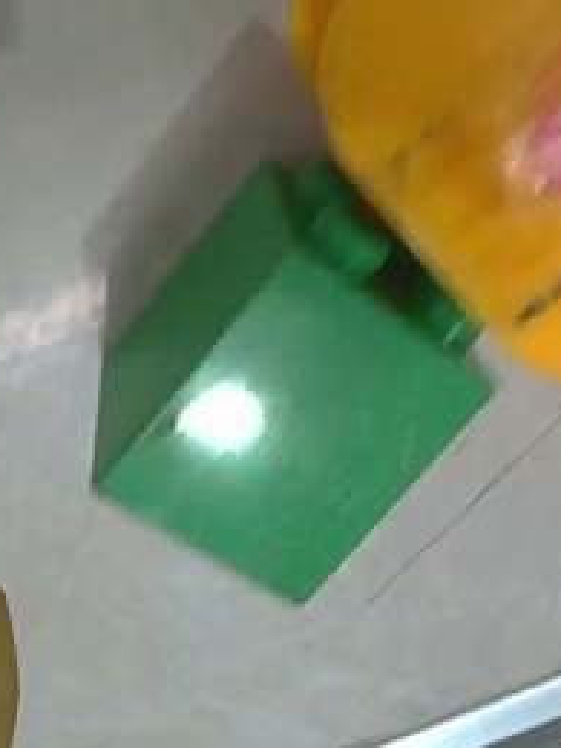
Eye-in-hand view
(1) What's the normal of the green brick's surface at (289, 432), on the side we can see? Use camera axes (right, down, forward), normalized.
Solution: [0.17, 0.49, -0.85]
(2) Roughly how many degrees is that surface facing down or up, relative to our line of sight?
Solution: 33° down
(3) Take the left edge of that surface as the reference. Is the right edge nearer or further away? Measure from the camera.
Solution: further away
